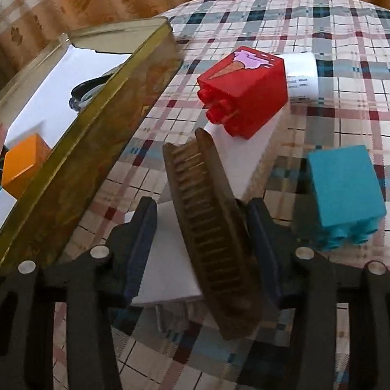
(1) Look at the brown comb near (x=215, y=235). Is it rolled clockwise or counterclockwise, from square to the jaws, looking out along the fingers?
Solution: counterclockwise
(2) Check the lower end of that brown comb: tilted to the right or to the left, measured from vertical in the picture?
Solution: to the right
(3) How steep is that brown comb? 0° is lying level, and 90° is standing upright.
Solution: 16 degrees
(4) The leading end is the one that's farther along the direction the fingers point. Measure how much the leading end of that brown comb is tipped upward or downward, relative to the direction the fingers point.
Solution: 46 degrees upward
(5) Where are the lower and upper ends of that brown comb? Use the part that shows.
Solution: (x=247, y=335) and (x=183, y=133)
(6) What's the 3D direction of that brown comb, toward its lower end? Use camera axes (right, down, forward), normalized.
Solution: [0.27, 0.92, -0.27]
